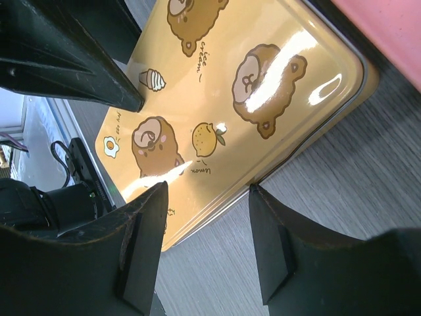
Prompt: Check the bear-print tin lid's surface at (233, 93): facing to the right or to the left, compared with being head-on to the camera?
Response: Left

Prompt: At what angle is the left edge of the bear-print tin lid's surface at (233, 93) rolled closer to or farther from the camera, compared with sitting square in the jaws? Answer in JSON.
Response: {"direction": "farther", "degrees": 38}

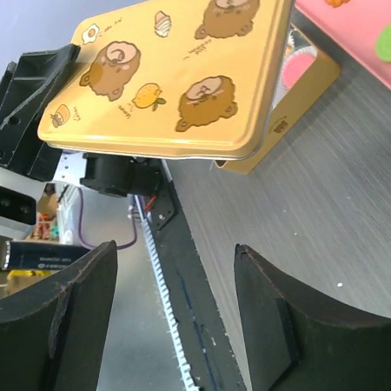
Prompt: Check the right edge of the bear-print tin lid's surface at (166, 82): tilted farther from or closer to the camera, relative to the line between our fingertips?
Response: Closer

